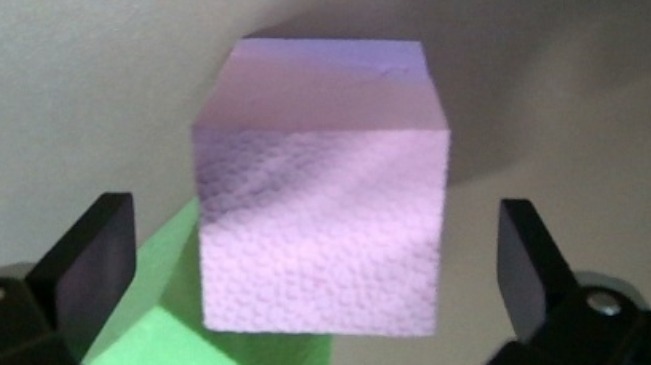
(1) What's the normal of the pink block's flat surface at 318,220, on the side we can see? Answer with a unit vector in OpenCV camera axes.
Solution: [-0.07, 0.54, -0.84]
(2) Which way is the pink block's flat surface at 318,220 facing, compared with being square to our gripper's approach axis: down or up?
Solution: Down.
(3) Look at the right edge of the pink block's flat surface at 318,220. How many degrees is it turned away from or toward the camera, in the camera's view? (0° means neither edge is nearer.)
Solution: Toward the camera by 6 deg.
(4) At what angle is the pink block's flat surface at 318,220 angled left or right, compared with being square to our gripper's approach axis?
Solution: Left by 2 deg.
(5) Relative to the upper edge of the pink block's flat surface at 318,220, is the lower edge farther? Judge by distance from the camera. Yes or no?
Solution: Yes.
